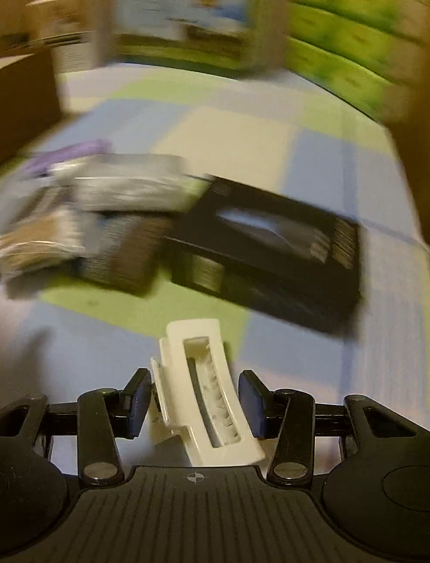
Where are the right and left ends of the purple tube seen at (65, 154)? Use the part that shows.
(110, 141) and (21, 170)
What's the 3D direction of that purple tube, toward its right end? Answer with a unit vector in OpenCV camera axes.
[0.99, -0.09, -0.12]
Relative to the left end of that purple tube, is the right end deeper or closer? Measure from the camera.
closer
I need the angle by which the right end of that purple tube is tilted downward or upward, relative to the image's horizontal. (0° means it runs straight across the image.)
18° up
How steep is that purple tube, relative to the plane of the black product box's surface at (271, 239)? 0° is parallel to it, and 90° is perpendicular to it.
12°
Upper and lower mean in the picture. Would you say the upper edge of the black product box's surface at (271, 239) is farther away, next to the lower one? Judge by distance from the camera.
yes
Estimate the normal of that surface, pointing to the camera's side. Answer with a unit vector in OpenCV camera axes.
[0.06, -0.58, -0.82]
